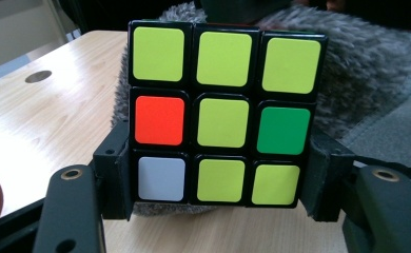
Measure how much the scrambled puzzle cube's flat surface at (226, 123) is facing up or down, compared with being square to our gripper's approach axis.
4 deg up

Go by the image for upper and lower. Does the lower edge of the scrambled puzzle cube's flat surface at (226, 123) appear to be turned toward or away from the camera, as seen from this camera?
away

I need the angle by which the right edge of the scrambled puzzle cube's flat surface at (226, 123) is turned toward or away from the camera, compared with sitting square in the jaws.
1 deg toward

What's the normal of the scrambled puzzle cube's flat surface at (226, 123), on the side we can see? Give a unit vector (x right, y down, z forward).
x=0.06, y=0.24, z=-0.97

